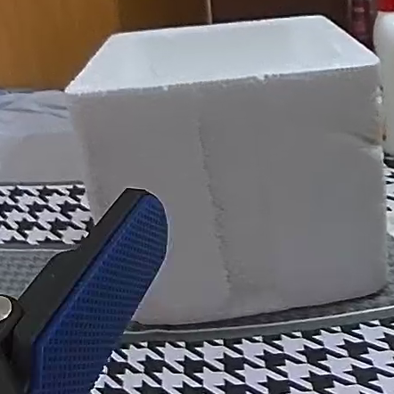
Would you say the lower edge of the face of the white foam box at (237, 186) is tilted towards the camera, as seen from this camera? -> no
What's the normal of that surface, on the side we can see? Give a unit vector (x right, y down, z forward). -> (0.01, 0.46, -0.89)
